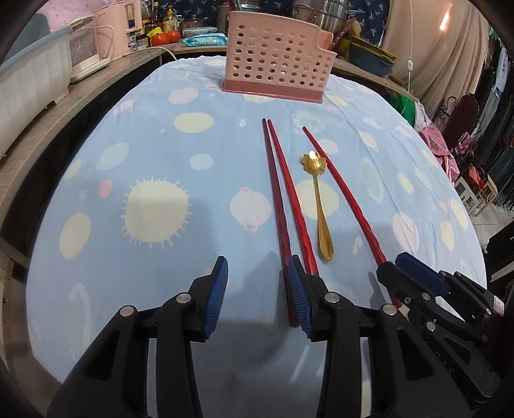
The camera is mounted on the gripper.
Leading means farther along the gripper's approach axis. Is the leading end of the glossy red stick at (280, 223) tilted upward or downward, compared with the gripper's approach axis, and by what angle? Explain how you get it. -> Ends: upper (264, 118); lower (293, 327)
Axis, lower to upper (right, down, forward): (-0.06, -0.83, 0.55)
Fingers: (-0.01, -0.27, 0.96)
Result: Up by 41 degrees
